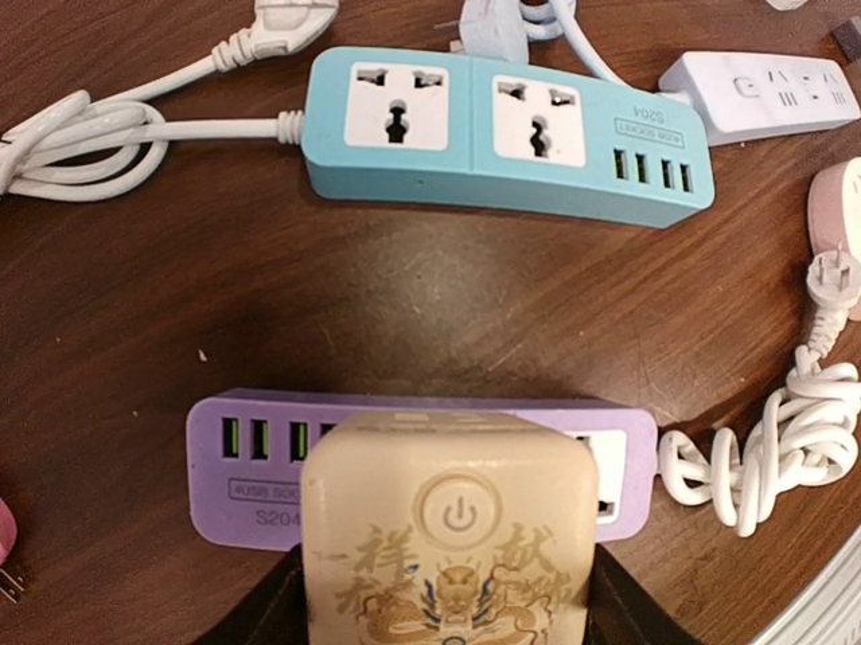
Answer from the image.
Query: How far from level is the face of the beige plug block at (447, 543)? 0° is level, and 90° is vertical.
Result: 5°
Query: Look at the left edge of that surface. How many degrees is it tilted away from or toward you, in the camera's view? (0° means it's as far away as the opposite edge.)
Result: 7° toward me
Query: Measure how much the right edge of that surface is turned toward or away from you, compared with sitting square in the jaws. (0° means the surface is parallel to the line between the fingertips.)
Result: 6° away from me
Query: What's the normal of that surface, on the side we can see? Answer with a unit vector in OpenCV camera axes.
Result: (0.07, -0.13, -0.99)
